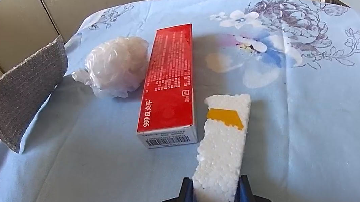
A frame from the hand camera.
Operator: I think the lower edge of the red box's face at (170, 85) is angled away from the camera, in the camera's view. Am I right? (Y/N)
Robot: N
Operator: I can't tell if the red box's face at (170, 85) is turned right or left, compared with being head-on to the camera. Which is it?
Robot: Left
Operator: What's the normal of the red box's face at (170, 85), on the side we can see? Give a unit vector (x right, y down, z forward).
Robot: x=-0.24, y=-0.63, z=-0.74
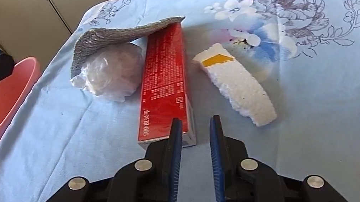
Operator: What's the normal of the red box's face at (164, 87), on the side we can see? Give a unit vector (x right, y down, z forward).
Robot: x=-0.34, y=-0.55, z=-0.76
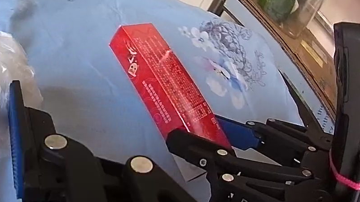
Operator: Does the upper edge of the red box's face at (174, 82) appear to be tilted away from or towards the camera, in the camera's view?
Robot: Away from the camera
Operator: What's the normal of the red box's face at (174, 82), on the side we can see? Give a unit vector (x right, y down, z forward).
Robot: x=0.56, y=-0.51, z=-0.66
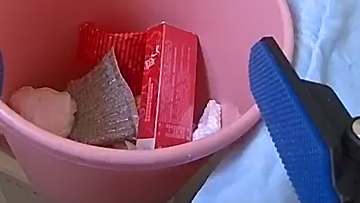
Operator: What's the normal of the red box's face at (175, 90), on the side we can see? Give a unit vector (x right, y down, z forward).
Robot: x=0.61, y=-0.12, z=-0.78
